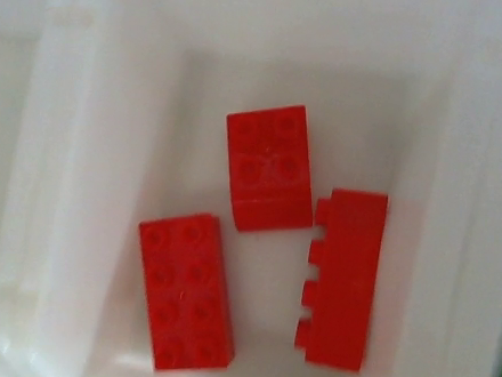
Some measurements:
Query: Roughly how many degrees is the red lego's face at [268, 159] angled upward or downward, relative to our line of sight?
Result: upward by 8 degrees
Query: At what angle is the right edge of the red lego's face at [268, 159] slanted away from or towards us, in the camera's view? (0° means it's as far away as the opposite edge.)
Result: towards us by 4 degrees
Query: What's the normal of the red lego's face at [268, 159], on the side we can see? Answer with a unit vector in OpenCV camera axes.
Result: x=-0.10, y=-0.08, z=-0.99
